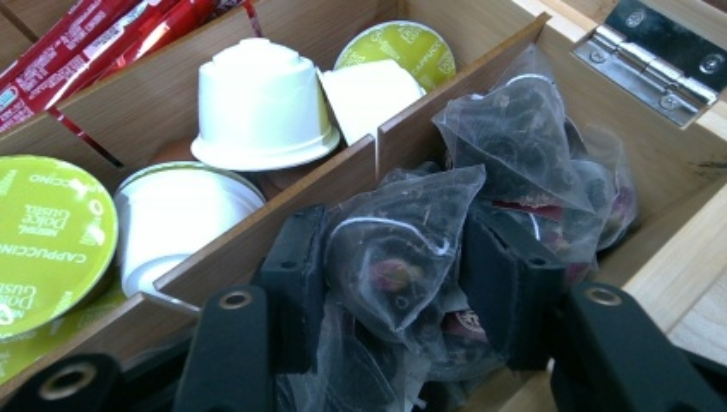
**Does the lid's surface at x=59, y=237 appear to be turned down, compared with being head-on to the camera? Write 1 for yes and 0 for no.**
0

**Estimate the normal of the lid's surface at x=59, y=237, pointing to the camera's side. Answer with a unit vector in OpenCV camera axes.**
[0.29, -0.41, -0.86]

